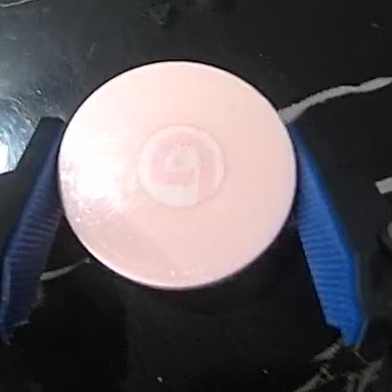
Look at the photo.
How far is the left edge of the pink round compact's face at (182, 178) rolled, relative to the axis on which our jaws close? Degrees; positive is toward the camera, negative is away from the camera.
-1
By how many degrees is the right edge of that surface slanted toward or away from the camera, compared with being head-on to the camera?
0 deg.
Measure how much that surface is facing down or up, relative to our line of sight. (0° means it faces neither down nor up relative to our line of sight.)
Up by 14 deg.
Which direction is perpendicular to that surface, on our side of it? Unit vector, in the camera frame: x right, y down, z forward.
(0.02, -0.21, -0.98)
